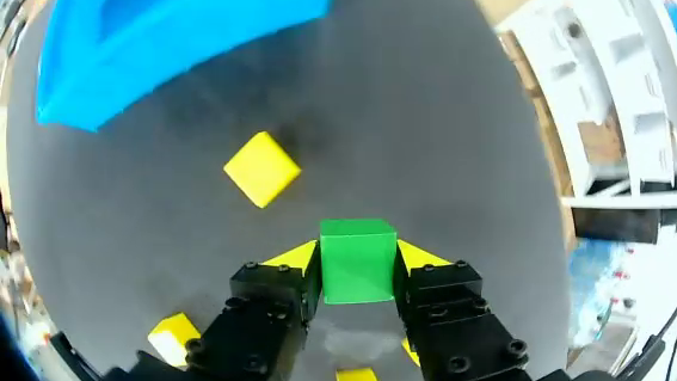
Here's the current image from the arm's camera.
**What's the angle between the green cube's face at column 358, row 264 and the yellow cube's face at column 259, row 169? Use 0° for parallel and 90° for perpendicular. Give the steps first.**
Normal (right, down, forward): (0.02, 0.14, -0.99)
Other normal: (0.12, 0.07, -0.99)
Result: 7°

